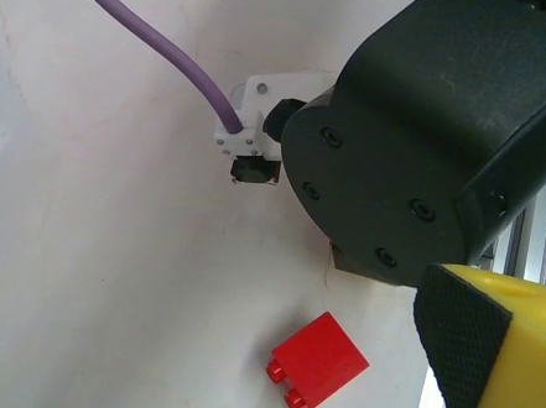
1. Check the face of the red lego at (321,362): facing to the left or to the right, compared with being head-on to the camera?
Right.
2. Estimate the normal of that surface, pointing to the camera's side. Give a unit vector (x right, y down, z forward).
x=0.09, y=-0.40, z=-0.91
